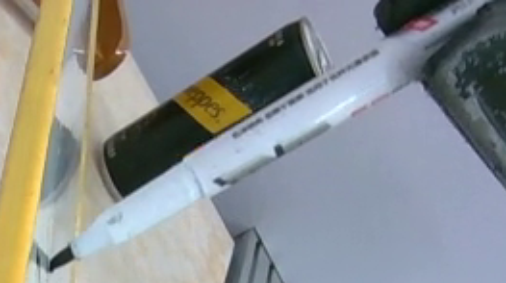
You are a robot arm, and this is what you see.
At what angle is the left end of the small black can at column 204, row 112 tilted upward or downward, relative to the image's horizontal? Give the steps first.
Ends: left column 102, row 176; right column 320, row 39
Result: 32 degrees downward
